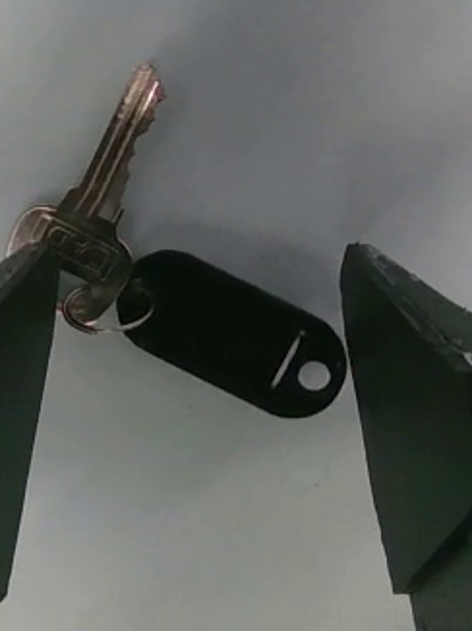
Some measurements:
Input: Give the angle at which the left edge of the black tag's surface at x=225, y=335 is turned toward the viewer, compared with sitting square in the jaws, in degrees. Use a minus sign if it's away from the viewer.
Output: 5
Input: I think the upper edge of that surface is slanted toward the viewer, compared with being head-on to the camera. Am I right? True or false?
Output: True
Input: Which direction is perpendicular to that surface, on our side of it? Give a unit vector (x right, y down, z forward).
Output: x=0.12, y=0.30, z=-0.95
